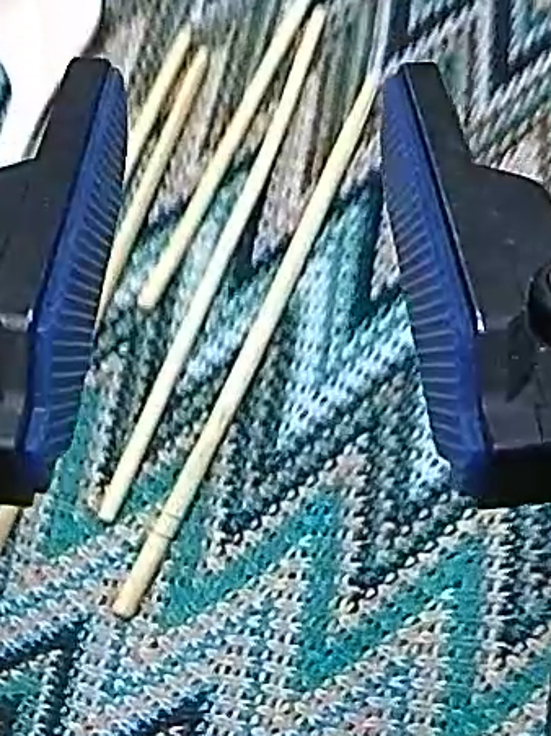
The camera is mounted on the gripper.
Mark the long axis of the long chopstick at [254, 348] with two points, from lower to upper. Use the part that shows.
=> [119, 617] and [378, 68]
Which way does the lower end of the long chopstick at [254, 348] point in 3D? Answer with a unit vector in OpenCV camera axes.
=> [-0.39, 0.89, -0.23]
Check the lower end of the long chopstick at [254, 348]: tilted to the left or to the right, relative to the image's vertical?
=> left
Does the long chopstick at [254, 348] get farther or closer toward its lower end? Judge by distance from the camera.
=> closer
